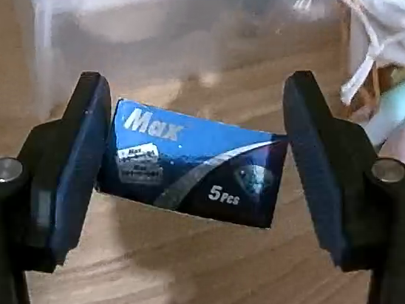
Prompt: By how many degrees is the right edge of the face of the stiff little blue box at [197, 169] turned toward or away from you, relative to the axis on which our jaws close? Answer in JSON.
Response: {"direction": "toward", "degrees": 4}

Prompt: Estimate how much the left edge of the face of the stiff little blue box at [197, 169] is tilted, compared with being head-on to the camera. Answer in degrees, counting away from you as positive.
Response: 3

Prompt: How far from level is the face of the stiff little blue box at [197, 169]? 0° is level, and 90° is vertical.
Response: 31°.

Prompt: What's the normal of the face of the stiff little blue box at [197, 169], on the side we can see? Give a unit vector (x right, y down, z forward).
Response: [-0.04, -0.01, -1.00]

